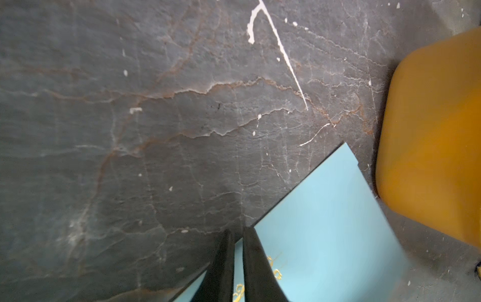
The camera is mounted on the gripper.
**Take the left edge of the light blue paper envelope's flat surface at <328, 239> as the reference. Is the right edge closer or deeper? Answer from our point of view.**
deeper

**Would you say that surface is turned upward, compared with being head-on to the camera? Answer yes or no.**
no

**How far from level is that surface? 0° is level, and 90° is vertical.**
1°

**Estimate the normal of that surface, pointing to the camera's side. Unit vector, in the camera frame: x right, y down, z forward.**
[0.45, 0.10, -0.89]

